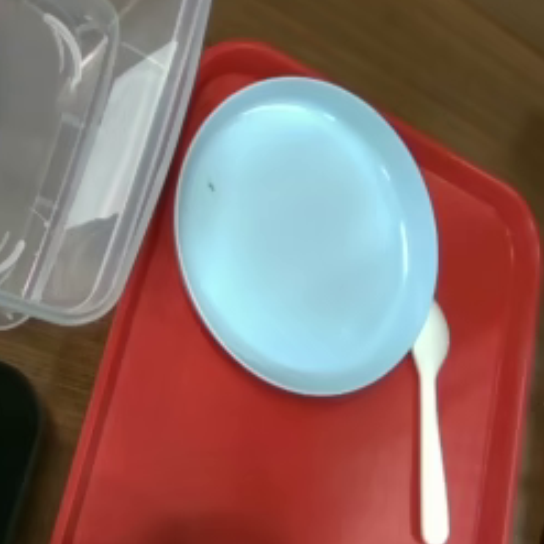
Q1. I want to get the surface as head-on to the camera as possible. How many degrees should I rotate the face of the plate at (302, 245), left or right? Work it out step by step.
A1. Normal (right, down, forward): (0.54, -0.13, -0.83)
Result: turn it left by 36 deg

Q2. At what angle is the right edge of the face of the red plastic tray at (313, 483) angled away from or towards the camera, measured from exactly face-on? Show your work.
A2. Normal (right, down, forward): (0.55, -0.13, -0.83)
Result: away by 37 deg

